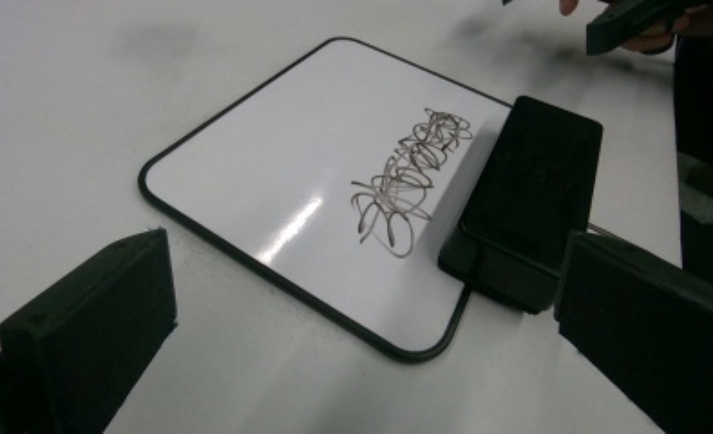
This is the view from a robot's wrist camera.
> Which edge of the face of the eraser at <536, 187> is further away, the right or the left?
Right
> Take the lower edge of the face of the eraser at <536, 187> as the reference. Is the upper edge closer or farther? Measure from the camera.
Farther
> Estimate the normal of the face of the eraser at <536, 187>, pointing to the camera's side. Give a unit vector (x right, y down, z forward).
[0.16, -0.64, -0.75]
